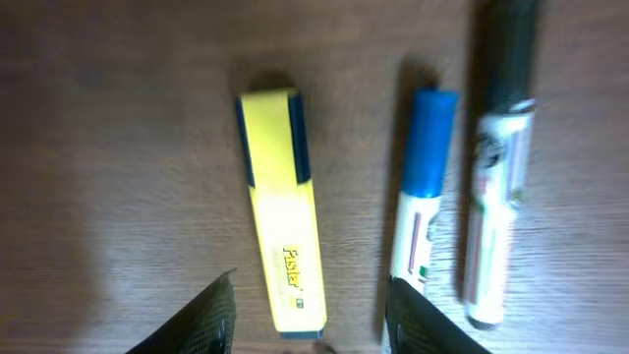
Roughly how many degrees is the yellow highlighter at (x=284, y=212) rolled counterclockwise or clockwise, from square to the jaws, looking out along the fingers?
CCW by 4°
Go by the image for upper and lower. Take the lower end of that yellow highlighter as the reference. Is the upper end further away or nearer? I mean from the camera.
Nearer
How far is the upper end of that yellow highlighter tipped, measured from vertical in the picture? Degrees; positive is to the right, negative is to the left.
-6
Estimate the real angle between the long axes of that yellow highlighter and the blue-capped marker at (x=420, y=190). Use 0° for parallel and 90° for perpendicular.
4°
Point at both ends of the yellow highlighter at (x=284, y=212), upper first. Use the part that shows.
(x=271, y=90) and (x=299, y=342)
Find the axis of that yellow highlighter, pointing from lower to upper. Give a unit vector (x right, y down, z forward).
x=-0.06, y=-0.92, z=-0.40
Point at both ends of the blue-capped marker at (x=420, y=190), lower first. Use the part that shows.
(x=405, y=289) and (x=434, y=89)
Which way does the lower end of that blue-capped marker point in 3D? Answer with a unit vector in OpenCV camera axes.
x=0.00, y=0.93, z=0.38
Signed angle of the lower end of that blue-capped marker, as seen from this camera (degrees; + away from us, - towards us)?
25
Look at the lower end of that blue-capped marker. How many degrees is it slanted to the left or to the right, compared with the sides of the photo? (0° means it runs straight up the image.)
Left by 8°
